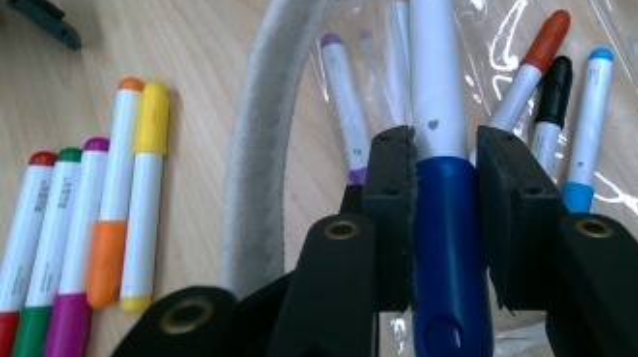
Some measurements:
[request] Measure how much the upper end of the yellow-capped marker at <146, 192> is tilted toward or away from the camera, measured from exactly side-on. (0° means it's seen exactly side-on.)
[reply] 6 degrees away
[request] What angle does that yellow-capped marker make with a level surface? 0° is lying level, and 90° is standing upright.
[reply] 0 degrees
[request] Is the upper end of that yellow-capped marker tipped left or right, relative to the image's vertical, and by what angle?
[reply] 6 degrees right
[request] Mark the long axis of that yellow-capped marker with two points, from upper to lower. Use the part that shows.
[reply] <156, 81> and <134, 312>
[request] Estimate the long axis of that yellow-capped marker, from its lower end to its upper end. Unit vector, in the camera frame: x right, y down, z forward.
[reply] [-0.01, -0.99, 0.13]
